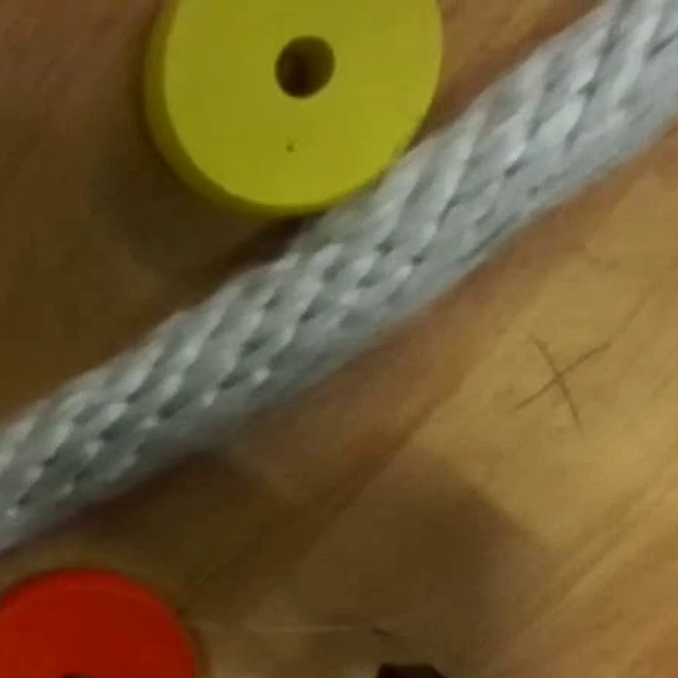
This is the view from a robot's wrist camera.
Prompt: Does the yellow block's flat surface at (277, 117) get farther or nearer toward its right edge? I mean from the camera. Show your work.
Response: Normal (right, down, forward): (0.36, 0.08, -0.93)
Result: farther

